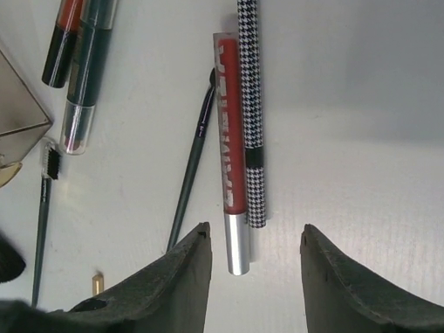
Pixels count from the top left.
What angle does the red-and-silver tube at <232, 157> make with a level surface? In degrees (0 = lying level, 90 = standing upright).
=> 1°
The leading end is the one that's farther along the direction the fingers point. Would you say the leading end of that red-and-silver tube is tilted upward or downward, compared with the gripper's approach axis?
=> upward
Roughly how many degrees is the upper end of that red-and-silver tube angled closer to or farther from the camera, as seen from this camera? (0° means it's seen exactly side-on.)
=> closer to the camera by 16°
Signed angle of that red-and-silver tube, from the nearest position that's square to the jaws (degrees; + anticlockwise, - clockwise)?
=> 3
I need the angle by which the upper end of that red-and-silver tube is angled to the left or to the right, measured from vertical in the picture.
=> to the left by 4°
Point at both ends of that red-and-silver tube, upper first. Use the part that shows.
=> <224, 33> and <240, 274>
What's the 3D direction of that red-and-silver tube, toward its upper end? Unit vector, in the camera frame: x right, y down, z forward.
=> x=-0.07, y=-0.96, z=-0.27
